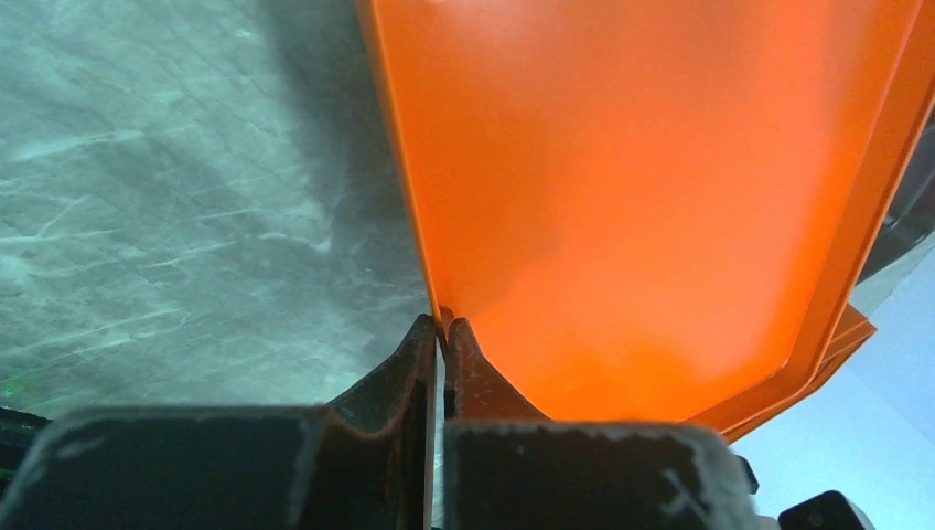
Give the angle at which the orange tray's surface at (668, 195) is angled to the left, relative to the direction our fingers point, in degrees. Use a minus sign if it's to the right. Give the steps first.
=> Normal (right, down, forward): [0.34, 0.55, -0.77]
Fingers: [0.01, -0.77, 0.64]
Result: -21
